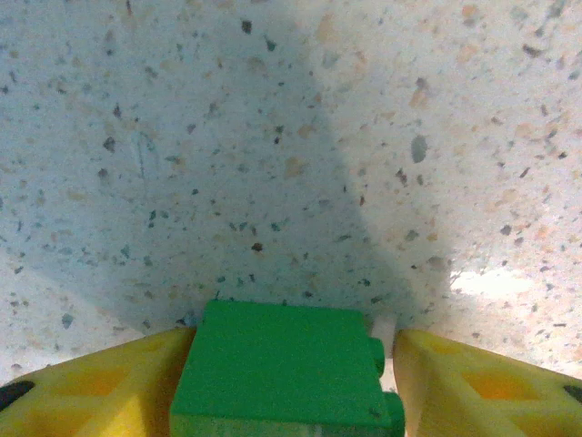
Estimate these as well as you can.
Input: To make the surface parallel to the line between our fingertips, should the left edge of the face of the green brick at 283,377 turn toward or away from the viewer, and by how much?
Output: Turn it 5 degrees away from the viewer
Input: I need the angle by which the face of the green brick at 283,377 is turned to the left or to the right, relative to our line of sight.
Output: 5 degrees to the right
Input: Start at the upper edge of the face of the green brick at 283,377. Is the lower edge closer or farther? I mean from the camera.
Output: Closer
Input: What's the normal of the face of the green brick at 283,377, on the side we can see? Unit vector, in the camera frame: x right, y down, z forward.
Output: (0.08, -0.91, -0.40)
